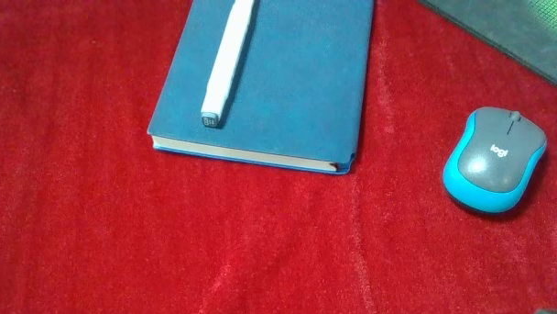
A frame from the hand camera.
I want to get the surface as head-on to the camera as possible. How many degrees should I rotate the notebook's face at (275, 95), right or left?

Turn it left by 2 degrees.

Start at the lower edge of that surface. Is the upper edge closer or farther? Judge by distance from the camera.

Farther.

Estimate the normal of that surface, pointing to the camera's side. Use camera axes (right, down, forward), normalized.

(0.04, -0.59, -0.81)

